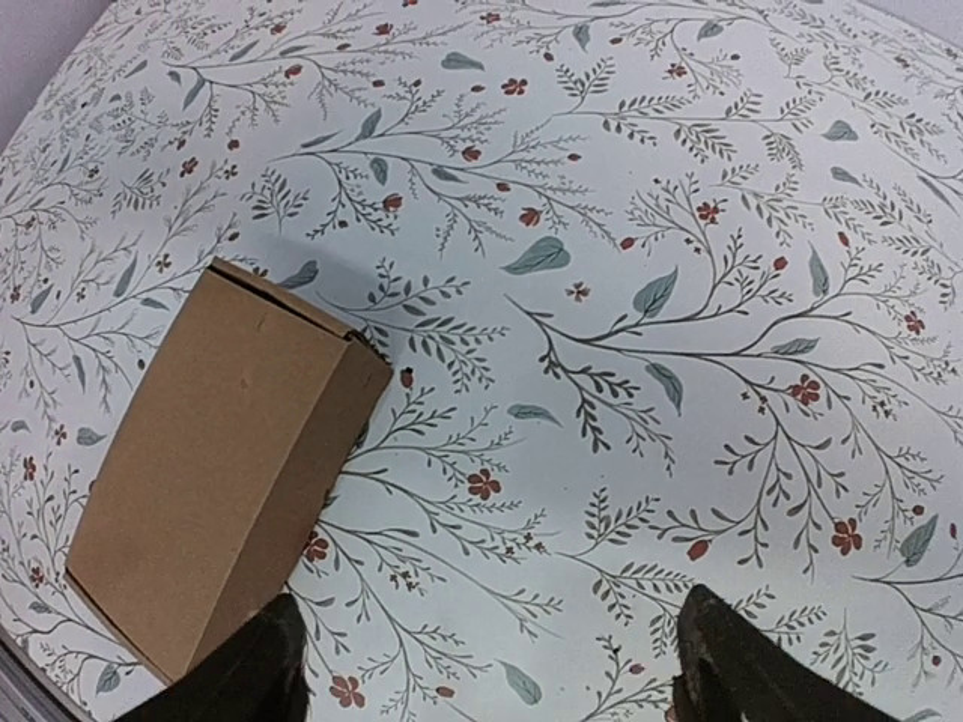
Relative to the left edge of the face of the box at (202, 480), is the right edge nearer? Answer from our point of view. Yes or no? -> Yes
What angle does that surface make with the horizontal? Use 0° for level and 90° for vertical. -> 0 degrees
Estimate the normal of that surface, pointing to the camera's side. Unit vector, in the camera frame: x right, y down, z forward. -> (-0.12, -0.28, -0.95)
